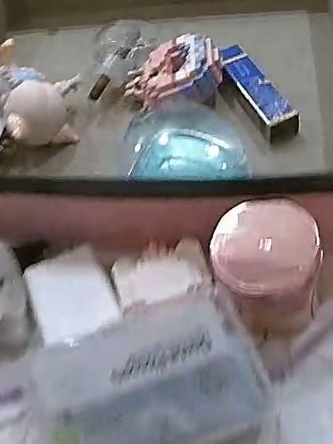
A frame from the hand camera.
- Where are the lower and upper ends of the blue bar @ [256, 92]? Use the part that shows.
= [290, 137] and [222, 47]
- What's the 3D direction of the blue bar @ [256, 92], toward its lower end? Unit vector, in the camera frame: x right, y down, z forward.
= [0.33, 0.77, -0.55]
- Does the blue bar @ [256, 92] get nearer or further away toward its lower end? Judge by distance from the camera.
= nearer
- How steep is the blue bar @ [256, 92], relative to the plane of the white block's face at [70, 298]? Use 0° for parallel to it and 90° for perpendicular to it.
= 4 degrees
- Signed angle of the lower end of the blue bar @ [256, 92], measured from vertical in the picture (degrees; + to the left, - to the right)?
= -37
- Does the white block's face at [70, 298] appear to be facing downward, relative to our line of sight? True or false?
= false
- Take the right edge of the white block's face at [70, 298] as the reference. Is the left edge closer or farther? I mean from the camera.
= farther
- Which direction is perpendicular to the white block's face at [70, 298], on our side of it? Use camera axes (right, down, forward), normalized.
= [-0.19, -0.58, -0.79]
